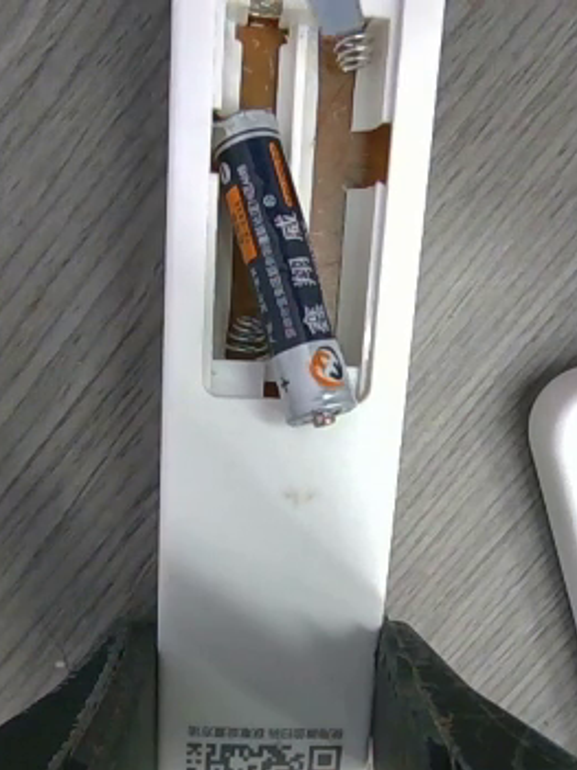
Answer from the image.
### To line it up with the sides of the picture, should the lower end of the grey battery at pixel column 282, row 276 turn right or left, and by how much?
Turn it 15 degrees left.

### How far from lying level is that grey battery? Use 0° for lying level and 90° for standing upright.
14 degrees.

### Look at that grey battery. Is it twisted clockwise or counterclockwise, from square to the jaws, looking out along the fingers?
Counterclockwise.

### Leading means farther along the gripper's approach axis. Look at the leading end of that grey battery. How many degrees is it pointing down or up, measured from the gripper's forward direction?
45 degrees up.

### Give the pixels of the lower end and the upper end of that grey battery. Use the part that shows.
column 323, row 425 and column 239, row 113

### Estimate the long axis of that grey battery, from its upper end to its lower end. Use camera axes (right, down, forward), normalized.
(0.26, 0.96, -0.06)

